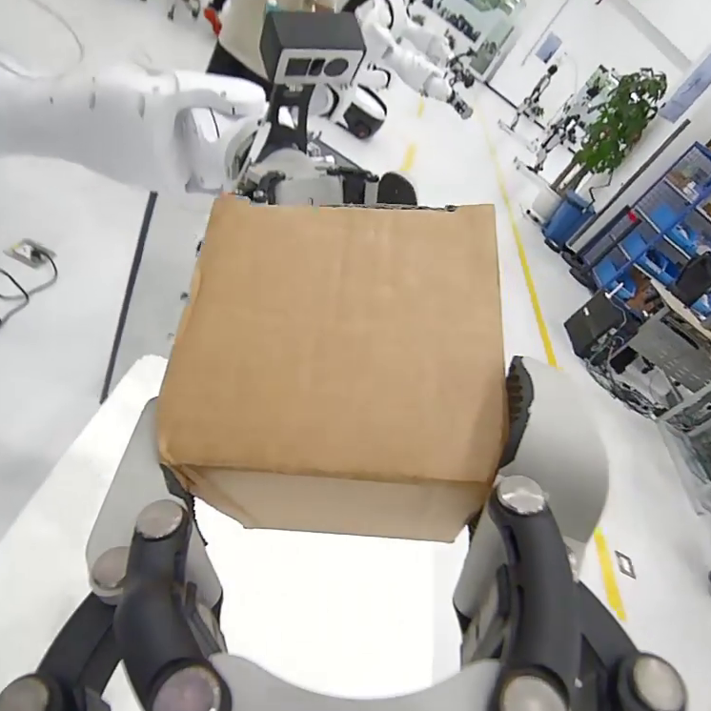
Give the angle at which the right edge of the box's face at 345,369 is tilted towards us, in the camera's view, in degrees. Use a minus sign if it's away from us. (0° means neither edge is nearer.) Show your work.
Normal (right, down, forward): (-0.04, -0.50, -0.86)
Result: 4
